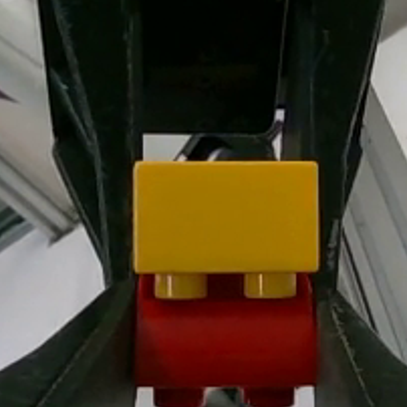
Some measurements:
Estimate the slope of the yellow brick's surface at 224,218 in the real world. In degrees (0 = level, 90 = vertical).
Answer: 55°
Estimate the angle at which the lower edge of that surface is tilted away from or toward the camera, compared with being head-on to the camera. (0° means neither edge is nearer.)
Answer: 6° toward the camera
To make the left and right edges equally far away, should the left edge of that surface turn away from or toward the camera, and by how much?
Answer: turn it 2° away from the camera
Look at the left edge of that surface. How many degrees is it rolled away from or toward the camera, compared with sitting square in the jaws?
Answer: 5° toward the camera
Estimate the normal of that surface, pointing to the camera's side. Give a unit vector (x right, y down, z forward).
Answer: (0.02, -0.12, -0.99)
